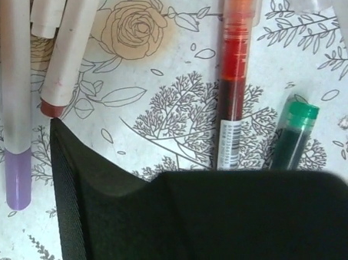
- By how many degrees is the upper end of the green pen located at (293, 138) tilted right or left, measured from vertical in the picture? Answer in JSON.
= {"direction": "right", "degrees": 21}
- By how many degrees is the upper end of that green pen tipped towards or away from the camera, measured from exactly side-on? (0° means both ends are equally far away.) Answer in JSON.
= {"direction": "towards", "degrees": 14}
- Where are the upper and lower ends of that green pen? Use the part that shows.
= (307, 103) and (280, 173)
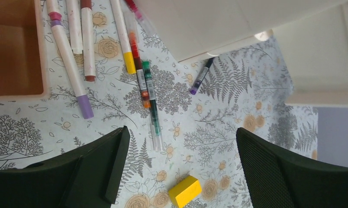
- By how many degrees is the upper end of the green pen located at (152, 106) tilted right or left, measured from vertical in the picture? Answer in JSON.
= {"direction": "left", "degrees": 8}
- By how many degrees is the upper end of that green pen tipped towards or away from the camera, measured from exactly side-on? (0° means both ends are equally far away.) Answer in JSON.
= {"direction": "towards", "degrees": 7}
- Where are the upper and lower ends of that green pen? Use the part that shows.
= (146, 60) and (159, 151)
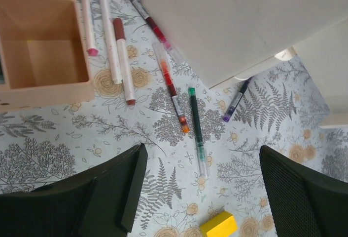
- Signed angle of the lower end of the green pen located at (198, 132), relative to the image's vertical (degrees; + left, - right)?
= -9
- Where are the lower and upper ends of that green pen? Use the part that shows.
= (205, 177) and (191, 87)
